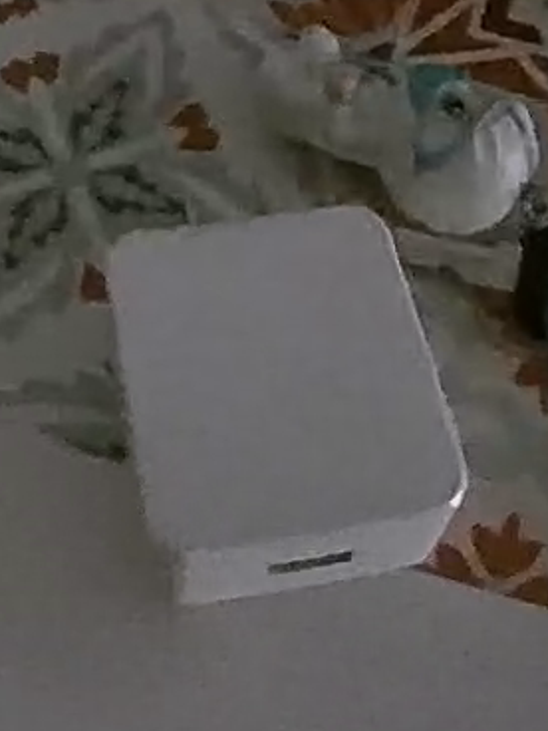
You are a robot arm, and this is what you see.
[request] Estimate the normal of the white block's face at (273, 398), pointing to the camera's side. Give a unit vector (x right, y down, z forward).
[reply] x=0.07, y=-0.46, z=-0.88
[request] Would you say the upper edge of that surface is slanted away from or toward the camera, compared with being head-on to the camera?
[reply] Away
